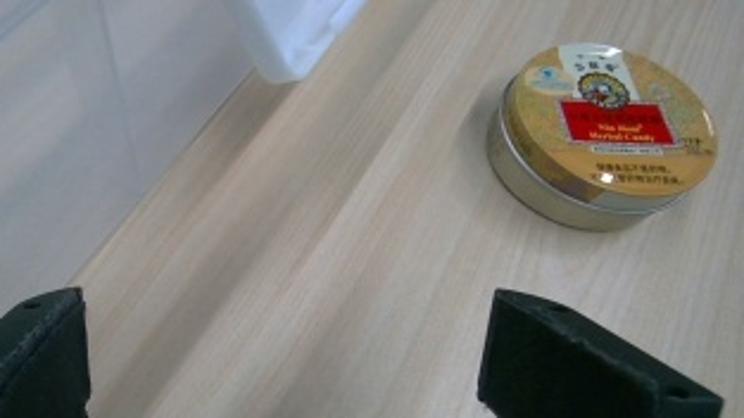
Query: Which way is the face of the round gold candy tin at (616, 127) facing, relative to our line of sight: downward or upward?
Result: Upward.
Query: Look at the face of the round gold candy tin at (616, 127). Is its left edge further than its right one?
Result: No.
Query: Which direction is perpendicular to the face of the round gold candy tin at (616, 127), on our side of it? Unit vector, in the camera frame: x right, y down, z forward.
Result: [0.24, -0.54, -0.80]
